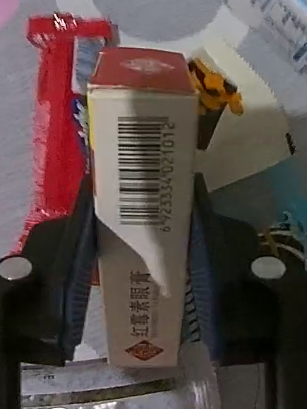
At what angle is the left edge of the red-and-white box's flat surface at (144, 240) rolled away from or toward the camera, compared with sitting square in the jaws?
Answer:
1 degree away.
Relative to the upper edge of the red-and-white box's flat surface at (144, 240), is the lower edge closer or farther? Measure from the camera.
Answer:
Farther.
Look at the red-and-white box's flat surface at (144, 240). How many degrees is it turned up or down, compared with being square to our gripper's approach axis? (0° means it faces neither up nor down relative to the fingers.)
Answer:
3 degrees down.
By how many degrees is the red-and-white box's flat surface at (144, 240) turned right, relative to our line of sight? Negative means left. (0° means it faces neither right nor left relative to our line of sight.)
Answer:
0
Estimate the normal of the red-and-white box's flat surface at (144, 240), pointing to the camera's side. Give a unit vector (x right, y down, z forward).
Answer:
(0.01, 0.58, -0.81)
